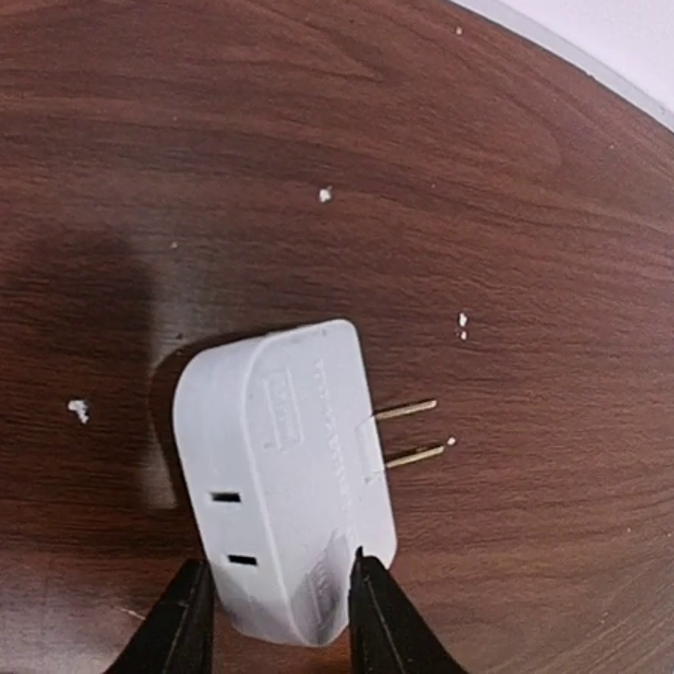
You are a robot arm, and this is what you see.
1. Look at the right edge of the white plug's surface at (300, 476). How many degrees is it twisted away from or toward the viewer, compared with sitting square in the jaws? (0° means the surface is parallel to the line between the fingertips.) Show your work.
Normal (right, down, forward): (0.78, -0.20, -0.59)
Line between the fingertips: (0.99, -0.02, 0.11)
Result: 46 degrees away from the viewer
